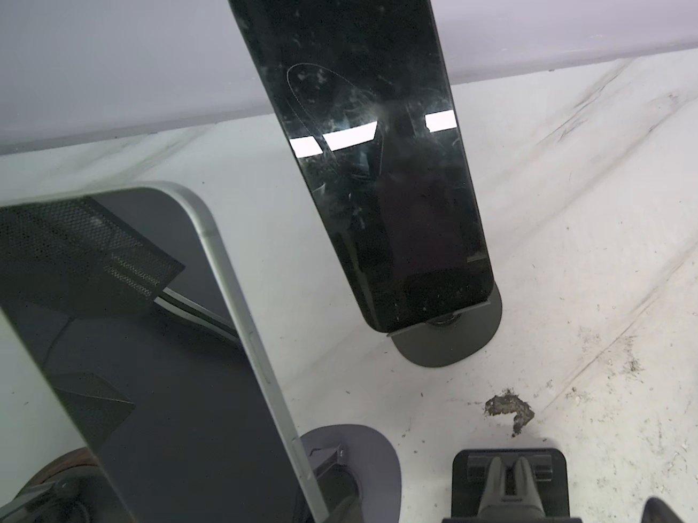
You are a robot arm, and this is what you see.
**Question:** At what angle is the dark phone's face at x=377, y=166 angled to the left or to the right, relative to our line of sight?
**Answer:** 4° left

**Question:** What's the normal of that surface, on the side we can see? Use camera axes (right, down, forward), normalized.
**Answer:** x=-0.14, y=0.30, z=-0.94

